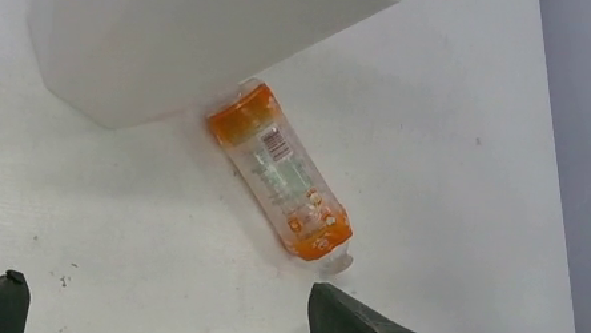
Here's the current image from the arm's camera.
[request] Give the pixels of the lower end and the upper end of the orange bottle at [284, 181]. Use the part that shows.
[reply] [341, 271] and [228, 93]
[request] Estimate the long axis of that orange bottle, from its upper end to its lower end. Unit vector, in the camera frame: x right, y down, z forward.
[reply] [0.52, 0.83, 0.20]
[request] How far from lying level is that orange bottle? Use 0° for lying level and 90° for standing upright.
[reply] 1 degree
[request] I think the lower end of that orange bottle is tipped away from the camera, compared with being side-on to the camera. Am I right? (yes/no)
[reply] yes
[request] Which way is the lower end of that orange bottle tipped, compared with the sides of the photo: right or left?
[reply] right
